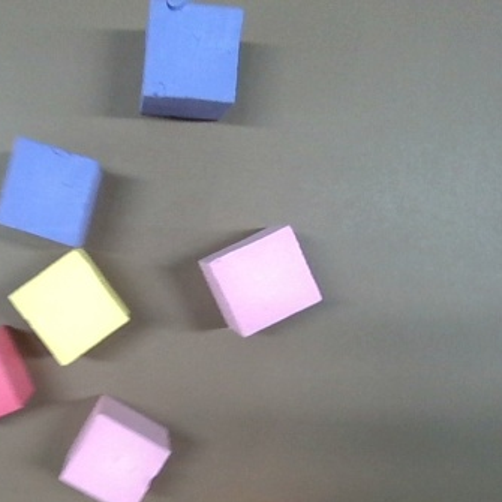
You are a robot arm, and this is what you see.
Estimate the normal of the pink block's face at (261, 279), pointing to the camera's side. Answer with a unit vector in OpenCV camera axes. (0.20, 0.00, -0.98)
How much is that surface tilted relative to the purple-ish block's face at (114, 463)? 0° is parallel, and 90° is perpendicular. 1 degree
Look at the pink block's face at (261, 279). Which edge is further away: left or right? right
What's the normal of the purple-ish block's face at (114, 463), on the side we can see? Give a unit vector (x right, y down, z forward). (0.21, -0.01, -0.98)
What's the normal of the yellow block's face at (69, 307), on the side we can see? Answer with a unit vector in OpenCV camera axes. (0.20, 0.00, -0.98)
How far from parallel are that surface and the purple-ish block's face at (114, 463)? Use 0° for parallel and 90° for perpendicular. 1 degree
